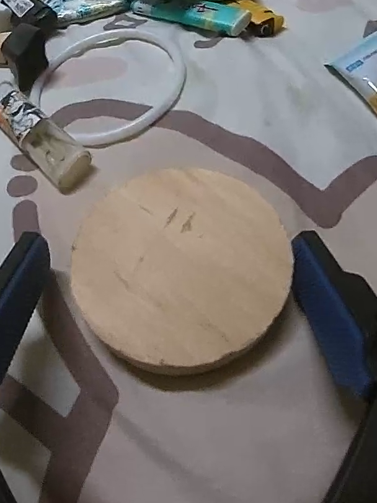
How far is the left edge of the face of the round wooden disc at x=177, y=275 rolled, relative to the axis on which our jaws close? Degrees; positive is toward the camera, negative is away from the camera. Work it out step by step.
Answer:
Normal (right, down, forward): [-0.02, -0.44, -0.90]
Line between the fingertips: [1.00, -0.01, 0.07]
Result: -4
